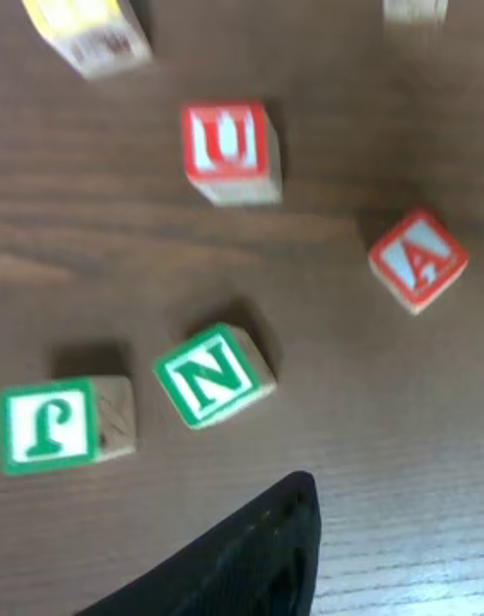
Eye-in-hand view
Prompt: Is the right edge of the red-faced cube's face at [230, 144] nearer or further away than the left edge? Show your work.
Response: Normal (right, down, forward): x=-0.25, y=-0.11, z=-0.96
Result: Nearer.

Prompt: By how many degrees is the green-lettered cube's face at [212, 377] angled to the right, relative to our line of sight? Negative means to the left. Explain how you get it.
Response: Normal (right, down, forward): x=-0.24, y=-0.10, z=-0.97
Result: -16

